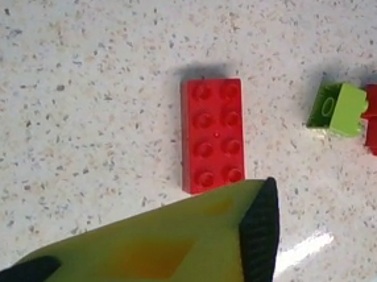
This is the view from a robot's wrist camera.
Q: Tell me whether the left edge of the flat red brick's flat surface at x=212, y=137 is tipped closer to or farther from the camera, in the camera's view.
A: closer
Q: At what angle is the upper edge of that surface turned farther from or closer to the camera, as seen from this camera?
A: 1° closer
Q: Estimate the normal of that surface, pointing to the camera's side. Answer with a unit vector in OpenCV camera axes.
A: x=0.16, y=0.03, z=-0.99
